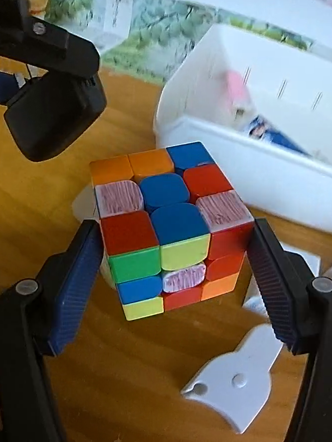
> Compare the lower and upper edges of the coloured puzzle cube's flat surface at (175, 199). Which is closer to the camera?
lower
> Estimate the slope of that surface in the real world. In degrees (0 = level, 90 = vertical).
10°
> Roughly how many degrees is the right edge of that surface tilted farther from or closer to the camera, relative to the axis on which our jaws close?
closer by 1°
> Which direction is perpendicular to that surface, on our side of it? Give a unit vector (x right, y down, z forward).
[-0.03, -0.59, -0.81]
